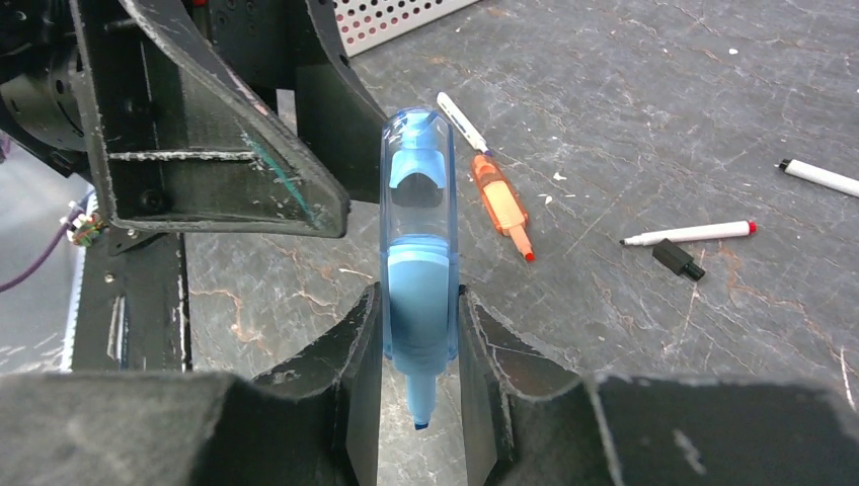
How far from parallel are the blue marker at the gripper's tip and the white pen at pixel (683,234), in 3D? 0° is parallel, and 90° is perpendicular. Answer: 79°
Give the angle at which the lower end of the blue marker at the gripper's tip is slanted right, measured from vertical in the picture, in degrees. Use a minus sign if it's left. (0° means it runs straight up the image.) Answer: 0
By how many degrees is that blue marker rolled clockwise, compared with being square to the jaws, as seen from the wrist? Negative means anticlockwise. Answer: 1
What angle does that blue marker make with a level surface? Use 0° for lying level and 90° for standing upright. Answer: 45°
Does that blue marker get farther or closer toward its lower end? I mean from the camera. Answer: Farther
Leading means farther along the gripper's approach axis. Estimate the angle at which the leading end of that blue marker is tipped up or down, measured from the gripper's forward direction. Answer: 54° up
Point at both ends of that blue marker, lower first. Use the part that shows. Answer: (420,429) and (421,108)
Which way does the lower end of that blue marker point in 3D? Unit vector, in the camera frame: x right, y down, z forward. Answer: (-0.01, 0.97, 0.25)
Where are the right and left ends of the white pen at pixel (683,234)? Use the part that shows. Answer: (756,227) and (620,241)
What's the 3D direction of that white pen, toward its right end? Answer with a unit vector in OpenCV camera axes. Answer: (0.96, -0.11, -0.27)
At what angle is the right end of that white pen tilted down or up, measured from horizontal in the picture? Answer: 6° up
